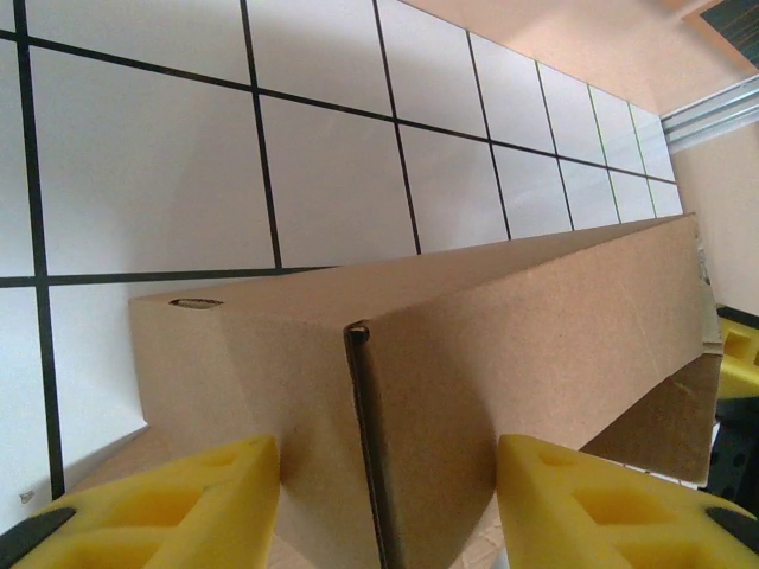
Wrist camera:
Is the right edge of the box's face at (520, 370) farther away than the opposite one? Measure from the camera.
Yes
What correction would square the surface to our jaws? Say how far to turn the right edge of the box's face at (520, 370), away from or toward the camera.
Turn it toward the camera by 41 deg
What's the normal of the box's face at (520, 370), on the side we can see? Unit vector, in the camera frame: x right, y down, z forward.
[0.65, -0.08, -0.75]
